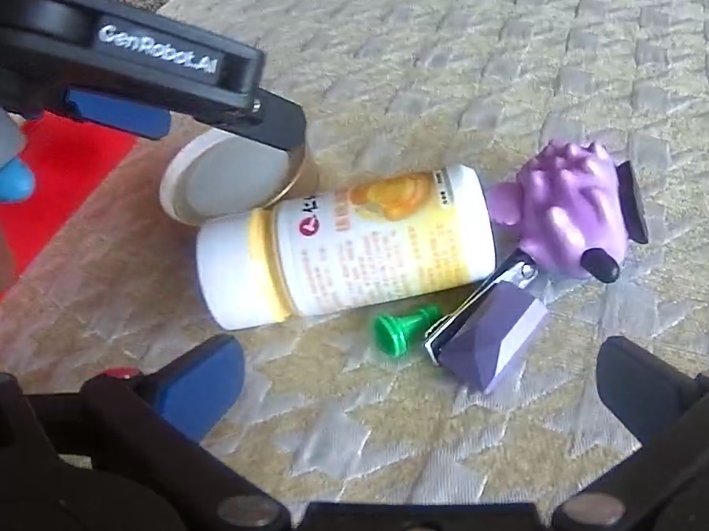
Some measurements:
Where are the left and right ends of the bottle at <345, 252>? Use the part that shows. <200, 285> and <489, 218>
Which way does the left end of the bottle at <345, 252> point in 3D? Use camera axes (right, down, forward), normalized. x=-0.97, y=0.22, z=0.11
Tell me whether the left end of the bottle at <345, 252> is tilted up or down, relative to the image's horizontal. Down.
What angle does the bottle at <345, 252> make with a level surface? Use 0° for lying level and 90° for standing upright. 0°.
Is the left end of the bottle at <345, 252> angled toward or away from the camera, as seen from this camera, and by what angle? Away by 8°.
